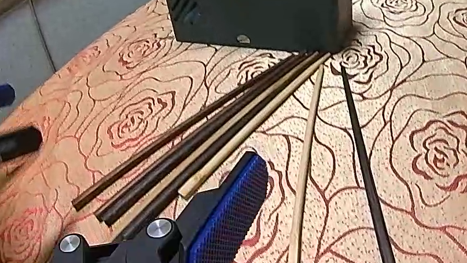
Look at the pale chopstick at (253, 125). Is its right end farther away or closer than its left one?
farther away
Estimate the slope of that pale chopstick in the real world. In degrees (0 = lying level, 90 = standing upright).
0°
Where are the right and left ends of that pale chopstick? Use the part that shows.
(328, 55) and (182, 196)
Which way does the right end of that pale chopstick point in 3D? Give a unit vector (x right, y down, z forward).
[0.66, -0.61, 0.45]
